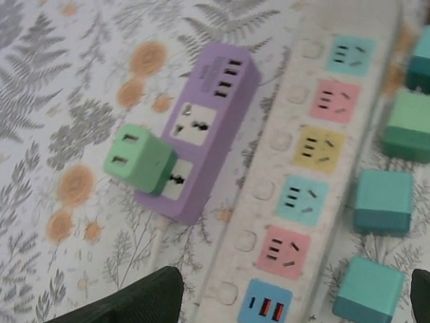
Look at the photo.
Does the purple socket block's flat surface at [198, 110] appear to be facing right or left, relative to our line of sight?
left
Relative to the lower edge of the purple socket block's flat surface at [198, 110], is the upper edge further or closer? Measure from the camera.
further
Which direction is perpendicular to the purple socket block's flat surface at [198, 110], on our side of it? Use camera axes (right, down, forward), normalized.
x=-0.37, y=-0.37, z=-0.85
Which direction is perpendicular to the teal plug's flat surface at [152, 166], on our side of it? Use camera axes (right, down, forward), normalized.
x=0.83, y=0.27, z=-0.48
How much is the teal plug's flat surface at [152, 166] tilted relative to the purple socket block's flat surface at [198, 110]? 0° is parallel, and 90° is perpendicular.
90°
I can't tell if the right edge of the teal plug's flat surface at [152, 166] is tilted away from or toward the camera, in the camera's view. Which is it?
away
